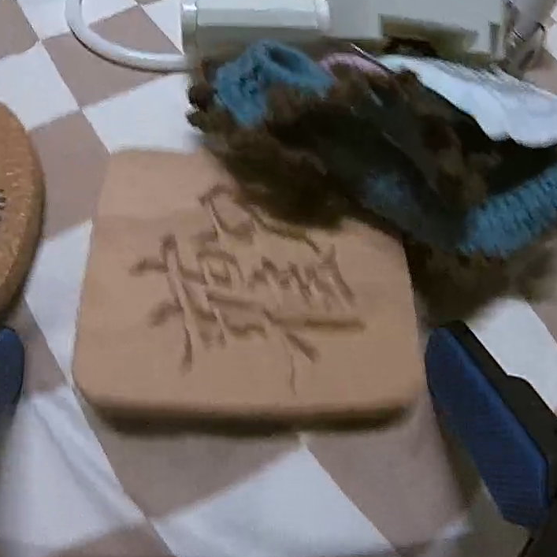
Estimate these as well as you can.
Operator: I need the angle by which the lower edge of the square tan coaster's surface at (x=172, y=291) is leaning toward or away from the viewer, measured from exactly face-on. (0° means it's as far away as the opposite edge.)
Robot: 23 degrees toward
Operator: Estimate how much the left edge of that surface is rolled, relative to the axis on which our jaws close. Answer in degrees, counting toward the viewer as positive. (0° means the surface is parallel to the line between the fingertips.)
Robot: 6
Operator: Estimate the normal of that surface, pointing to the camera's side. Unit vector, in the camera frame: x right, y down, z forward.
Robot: x=0.21, y=-0.42, z=-0.88
